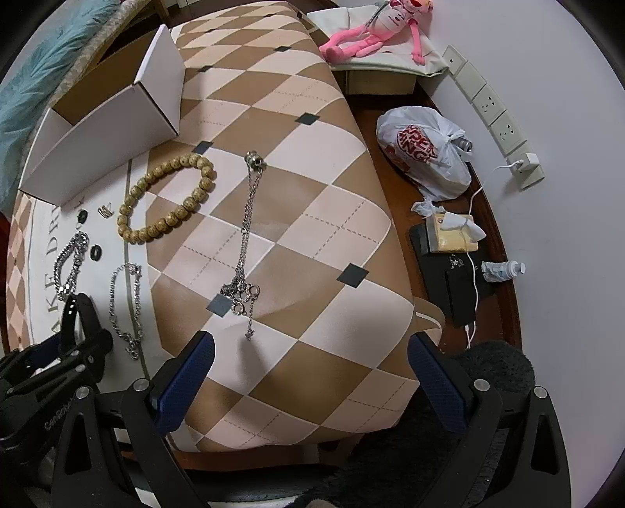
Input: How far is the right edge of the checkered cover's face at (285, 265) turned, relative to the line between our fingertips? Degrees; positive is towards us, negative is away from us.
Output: 0
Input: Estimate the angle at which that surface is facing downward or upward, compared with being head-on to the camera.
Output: 7 degrees up.
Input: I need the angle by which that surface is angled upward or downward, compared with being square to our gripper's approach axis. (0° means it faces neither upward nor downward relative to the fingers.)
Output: 22 degrees up.
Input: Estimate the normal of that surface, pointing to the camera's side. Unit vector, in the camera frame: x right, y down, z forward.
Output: [0.00, -0.17, -0.98]
